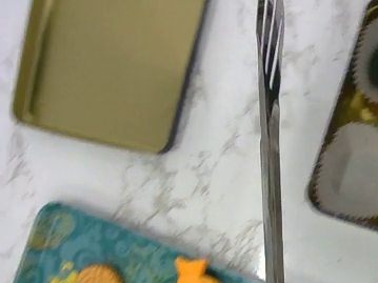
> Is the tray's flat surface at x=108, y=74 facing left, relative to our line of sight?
yes
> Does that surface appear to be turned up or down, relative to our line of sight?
up
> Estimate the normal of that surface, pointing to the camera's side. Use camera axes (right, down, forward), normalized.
(-0.45, -0.26, -0.85)
